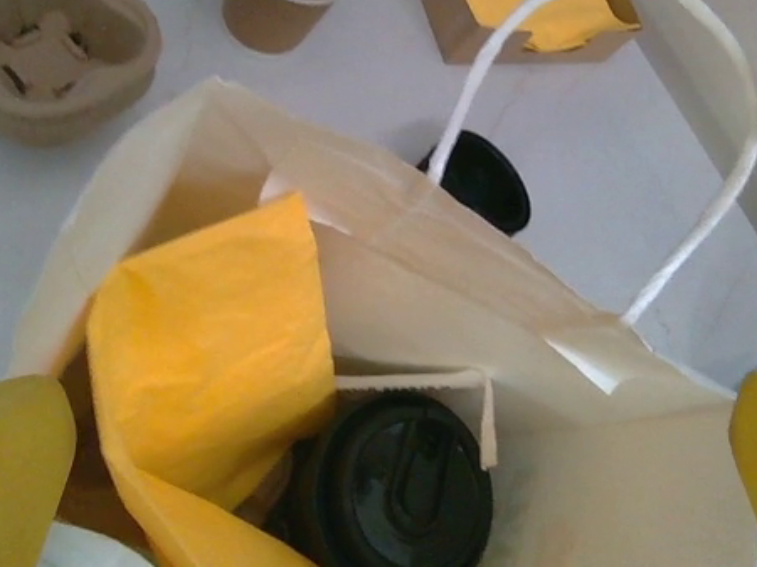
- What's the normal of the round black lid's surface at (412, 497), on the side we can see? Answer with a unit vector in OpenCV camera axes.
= (0.41, -0.20, -0.89)
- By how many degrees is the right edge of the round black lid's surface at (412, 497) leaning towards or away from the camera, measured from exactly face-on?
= away by 27°
